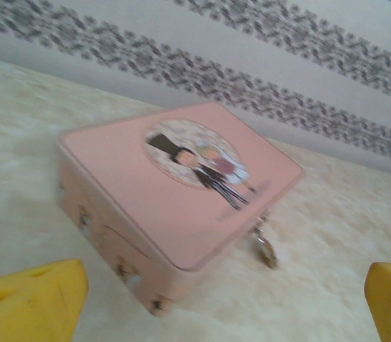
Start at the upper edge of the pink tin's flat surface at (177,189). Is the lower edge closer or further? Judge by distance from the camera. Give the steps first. Normal (right, down, forward): [0.32, -0.71, -0.63]
Result: Closer.
